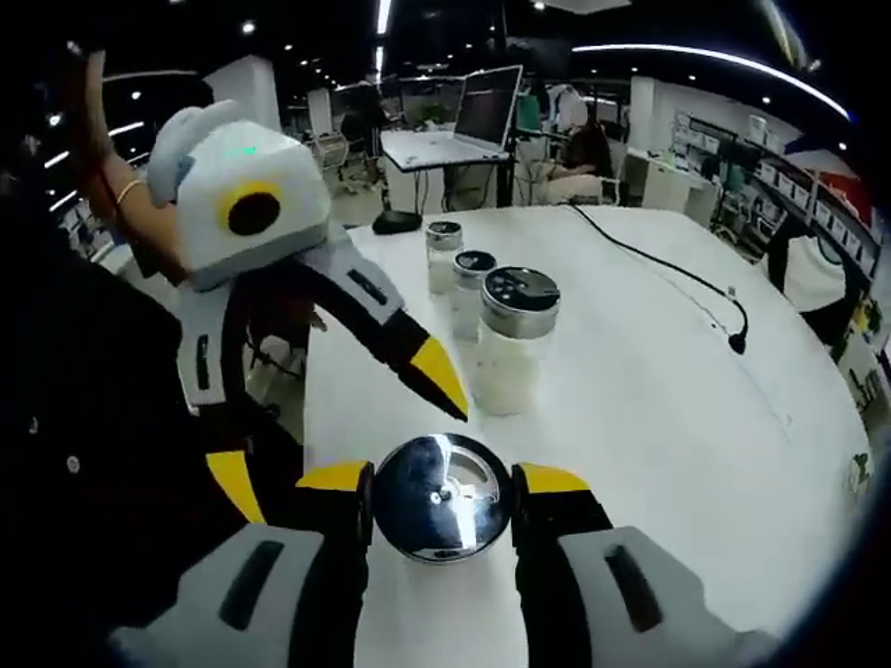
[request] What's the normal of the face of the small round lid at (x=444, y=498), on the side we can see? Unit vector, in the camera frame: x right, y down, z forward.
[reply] [-0.07, -0.72, -0.69]
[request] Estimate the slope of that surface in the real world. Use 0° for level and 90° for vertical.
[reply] 3 deg
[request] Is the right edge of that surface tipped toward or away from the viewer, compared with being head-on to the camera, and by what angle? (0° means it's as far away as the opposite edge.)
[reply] toward the viewer by 4 deg
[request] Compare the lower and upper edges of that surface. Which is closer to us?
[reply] the lower edge
